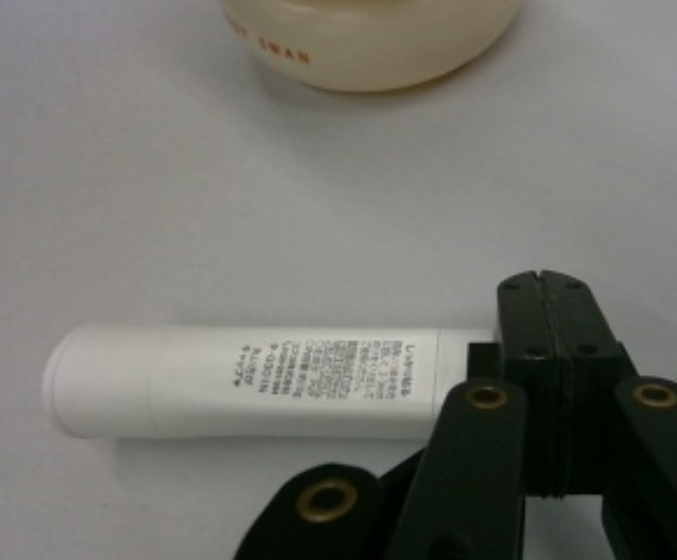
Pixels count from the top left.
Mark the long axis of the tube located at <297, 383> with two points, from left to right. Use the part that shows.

<41, 387> and <491, 380>

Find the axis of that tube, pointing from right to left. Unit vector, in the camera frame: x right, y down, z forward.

(-0.95, 0.02, 0.31)

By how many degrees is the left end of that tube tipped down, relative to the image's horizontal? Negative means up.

1

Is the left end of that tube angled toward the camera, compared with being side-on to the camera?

no

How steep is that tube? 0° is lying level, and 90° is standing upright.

1 degree

